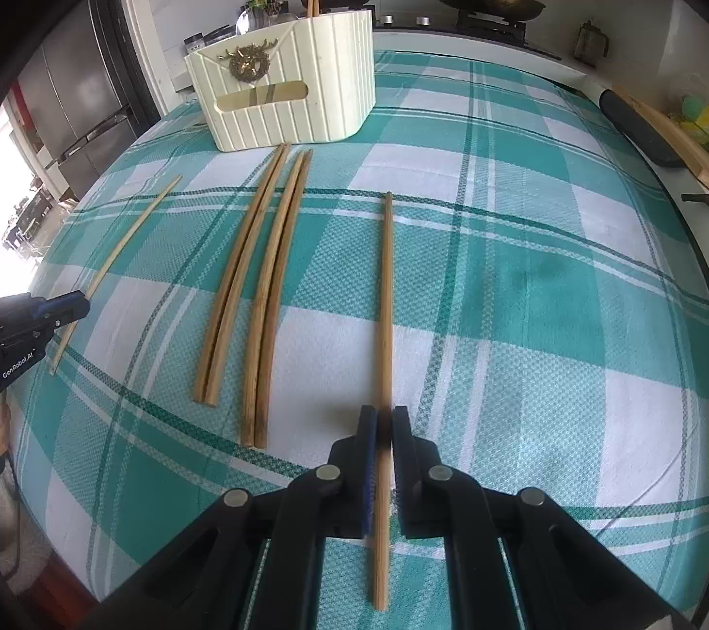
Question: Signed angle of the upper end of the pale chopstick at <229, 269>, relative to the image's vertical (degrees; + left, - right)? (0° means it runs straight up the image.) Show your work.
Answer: Ends: upper <282, 144>; lower <198, 402>
Result: -18

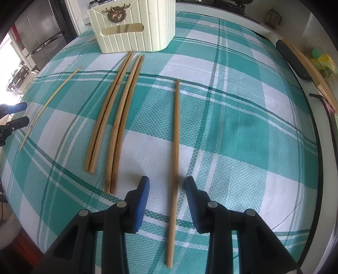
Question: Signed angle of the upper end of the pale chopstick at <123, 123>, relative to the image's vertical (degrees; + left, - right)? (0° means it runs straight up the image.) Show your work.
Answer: Ends: upper <143, 54>; lower <112, 193>
Result: -13

